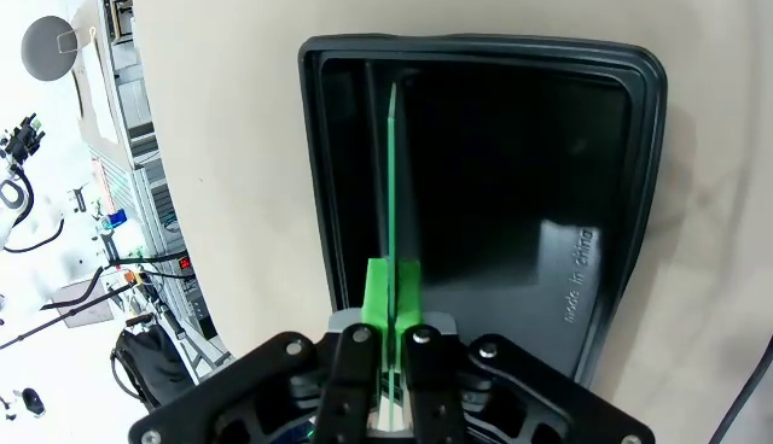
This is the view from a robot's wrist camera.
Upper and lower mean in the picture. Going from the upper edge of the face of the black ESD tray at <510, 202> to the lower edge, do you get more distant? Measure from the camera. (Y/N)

Y

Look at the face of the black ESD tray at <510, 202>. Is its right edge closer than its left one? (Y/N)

Y

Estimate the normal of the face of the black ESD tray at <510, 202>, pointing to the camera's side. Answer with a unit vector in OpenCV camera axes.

x=-0.64, y=0.41, z=-0.65

